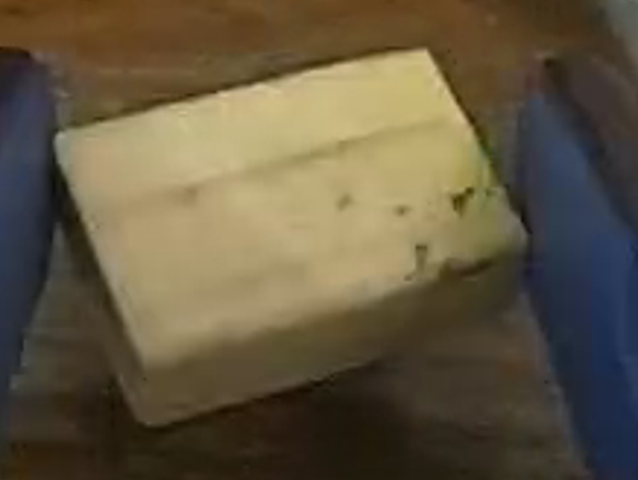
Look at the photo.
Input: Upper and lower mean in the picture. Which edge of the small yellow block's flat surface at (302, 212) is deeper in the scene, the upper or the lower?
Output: upper
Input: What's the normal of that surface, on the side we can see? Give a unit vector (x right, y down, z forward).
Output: [0.10, -0.52, -0.85]
